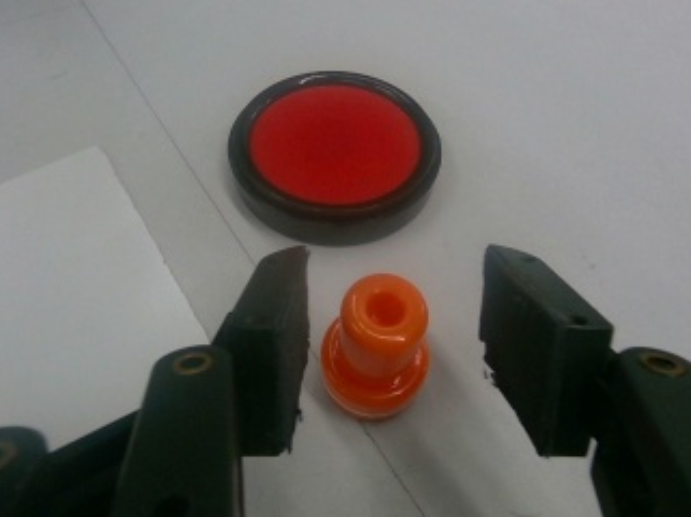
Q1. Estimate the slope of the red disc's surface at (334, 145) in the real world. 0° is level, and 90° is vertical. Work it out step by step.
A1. Normal (right, down, forward): (0.03, -0.53, -0.85)
Up: (0.03, -0.53, -0.84)
Result: 0°

